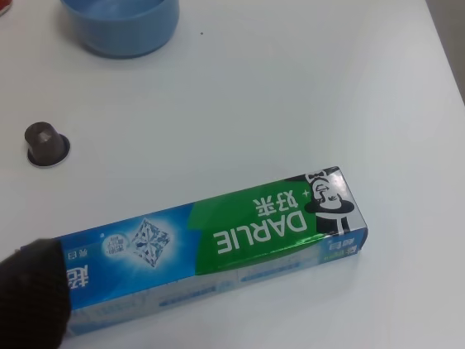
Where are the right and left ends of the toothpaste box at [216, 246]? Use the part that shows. [360, 203] and [59, 293]
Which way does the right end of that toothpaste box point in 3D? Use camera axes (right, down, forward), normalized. x=0.96, y=-0.25, z=0.15
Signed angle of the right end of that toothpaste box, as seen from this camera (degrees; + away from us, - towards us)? 5
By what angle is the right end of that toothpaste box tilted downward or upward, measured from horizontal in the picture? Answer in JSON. {"direction": "up", "degrees": 17}
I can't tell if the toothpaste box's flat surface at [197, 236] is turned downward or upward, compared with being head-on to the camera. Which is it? up
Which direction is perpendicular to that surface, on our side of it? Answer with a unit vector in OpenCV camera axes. x=-0.03, y=-0.57, z=-0.82
